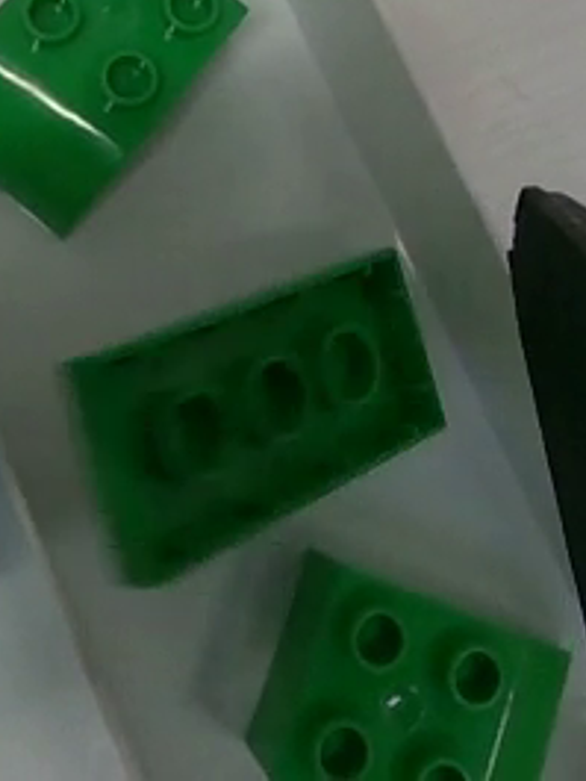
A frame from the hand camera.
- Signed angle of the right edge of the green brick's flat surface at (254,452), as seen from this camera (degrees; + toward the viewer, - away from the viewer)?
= -18
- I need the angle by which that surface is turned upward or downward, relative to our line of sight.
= Upward by 1 degree
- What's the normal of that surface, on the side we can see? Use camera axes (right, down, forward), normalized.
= [0.33, -0.07, -0.94]
